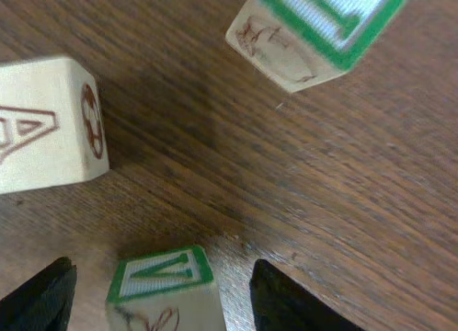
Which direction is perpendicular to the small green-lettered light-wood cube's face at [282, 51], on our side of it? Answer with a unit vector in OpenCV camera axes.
x=-0.64, y=0.77, z=-0.08

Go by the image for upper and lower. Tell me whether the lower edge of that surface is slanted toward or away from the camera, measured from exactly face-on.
Away

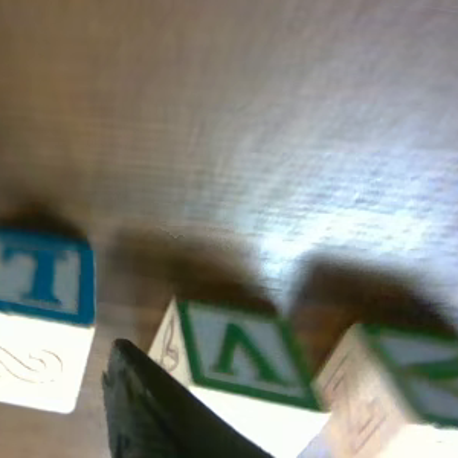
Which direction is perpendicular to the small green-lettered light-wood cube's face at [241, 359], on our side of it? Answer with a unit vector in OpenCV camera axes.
x=0.32, y=-0.82, z=-0.48

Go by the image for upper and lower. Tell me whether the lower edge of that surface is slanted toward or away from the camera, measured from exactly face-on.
Toward

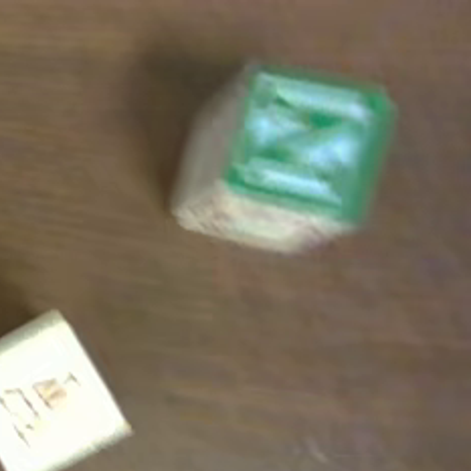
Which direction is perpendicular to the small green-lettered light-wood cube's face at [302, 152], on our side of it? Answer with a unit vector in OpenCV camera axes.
x=0.33, y=-0.14, z=-0.93

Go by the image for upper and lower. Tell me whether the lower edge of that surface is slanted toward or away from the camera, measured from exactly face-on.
Toward

